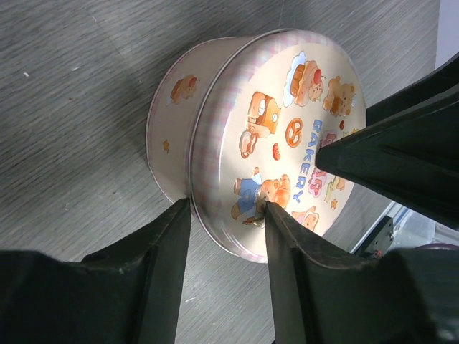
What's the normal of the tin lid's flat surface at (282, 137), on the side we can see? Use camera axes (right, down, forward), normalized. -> (0.58, 0.25, -0.77)
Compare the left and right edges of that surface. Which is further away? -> right
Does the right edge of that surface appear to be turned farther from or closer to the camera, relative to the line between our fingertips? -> farther
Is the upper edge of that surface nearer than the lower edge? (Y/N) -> Y
